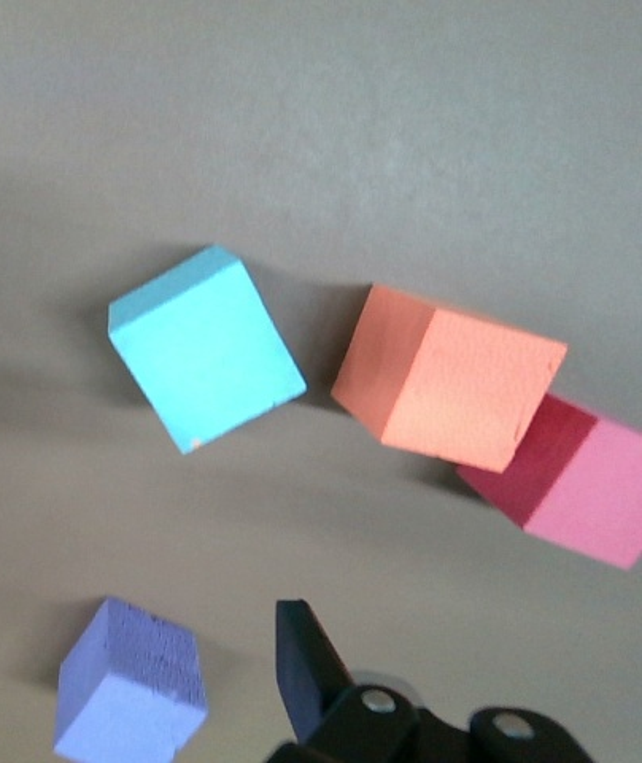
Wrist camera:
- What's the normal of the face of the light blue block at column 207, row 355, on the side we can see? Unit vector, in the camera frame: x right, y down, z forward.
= (0.30, 0.32, -0.90)
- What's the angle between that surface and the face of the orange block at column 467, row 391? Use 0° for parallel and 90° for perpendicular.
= 1°.
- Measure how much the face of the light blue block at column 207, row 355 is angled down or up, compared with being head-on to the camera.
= Down by 17°.
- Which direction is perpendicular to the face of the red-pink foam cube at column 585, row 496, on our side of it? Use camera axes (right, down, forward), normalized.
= (0.29, 0.31, -0.91)
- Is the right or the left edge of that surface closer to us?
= Left.
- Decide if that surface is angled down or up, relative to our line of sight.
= Down.
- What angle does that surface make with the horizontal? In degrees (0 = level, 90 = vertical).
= 1°.
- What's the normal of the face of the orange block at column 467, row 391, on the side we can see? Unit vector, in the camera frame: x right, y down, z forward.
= (0.29, 0.32, -0.90)
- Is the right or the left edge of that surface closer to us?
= Left.
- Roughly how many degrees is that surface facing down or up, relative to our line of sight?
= Down by 22°.
